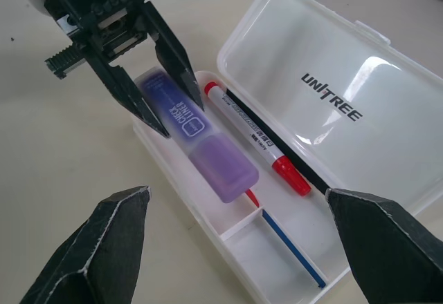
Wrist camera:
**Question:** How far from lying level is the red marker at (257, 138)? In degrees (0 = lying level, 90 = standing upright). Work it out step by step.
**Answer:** Ends: upper (207, 84); lower (307, 193)
Axis, lower to upper (right, down, forward): [-0.55, -0.68, 0.48]
Up: [0.00, -0.54, -0.84]
Result: 2°.

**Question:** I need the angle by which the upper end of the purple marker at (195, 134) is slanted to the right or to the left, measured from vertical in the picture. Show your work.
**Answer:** Ends: upper (144, 72); lower (243, 192)
Result: To the left by 39°.

